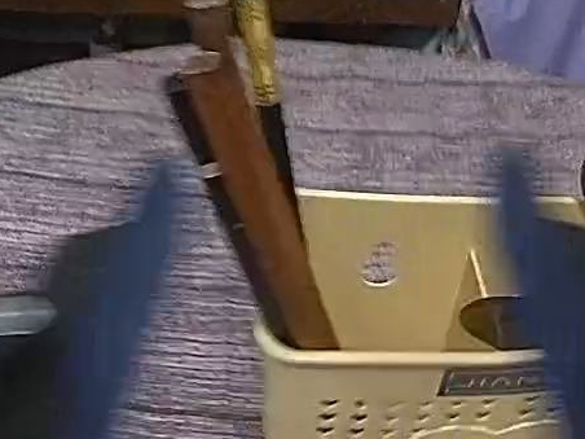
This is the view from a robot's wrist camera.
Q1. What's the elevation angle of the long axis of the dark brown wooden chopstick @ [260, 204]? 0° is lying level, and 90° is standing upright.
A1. 71 degrees

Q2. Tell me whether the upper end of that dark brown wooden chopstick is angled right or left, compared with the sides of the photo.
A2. left

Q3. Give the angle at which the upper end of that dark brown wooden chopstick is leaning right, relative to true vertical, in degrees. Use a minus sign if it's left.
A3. -19

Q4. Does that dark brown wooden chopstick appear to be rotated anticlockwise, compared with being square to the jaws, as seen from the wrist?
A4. yes

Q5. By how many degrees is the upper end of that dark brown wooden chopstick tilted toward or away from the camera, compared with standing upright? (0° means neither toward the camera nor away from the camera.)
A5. 3 degrees toward

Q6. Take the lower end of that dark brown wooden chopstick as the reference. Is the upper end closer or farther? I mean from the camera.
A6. closer

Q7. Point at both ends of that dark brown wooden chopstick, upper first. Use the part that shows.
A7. [203, 52] and [320, 353]

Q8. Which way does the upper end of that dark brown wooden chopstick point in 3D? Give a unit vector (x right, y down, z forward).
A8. [-0.26, -0.72, -0.64]

